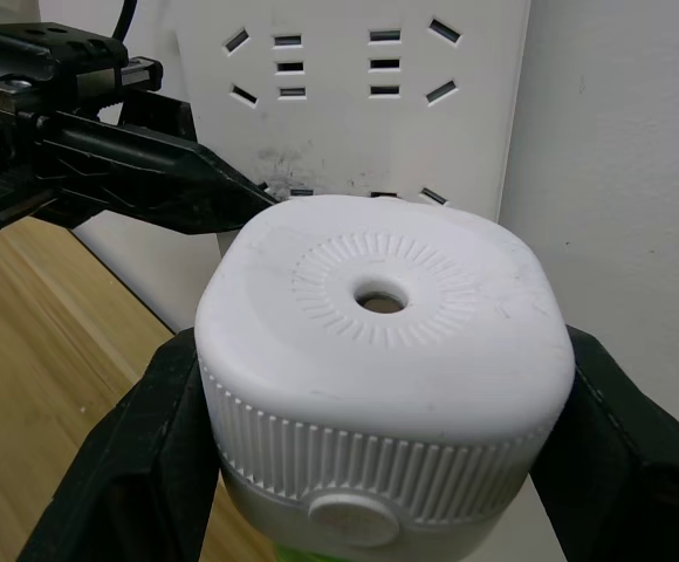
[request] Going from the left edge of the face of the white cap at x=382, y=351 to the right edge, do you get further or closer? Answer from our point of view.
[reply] further
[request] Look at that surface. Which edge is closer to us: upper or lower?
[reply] the lower edge
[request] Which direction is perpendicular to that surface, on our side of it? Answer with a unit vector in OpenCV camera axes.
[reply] (0.08, -0.77, -0.64)
